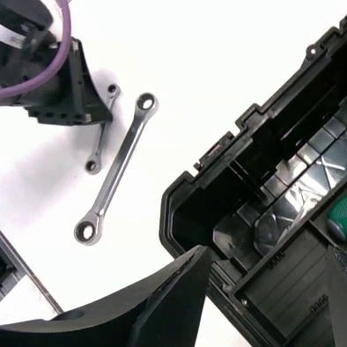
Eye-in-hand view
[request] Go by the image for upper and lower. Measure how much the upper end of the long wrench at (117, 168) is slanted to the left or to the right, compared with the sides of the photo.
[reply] 25° right.
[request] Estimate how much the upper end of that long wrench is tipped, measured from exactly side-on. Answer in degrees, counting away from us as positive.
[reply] 4
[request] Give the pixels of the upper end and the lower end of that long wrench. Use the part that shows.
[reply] (152, 94) and (82, 244)
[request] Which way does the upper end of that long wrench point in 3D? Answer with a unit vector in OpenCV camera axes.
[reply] (0.40, -0.91, 0.11)
